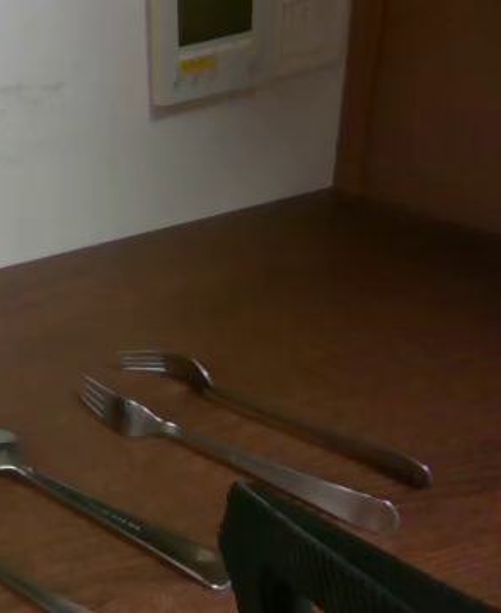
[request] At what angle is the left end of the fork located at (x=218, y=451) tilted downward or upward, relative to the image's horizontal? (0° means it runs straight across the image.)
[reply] 22 degrees up
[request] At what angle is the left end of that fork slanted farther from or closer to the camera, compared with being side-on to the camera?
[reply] 18 degrees farther
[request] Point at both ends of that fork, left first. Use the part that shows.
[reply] (x=78, y=395) and (x=398, y=523)
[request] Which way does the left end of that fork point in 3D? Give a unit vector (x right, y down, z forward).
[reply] (-0.93, -0.22, 0.31)
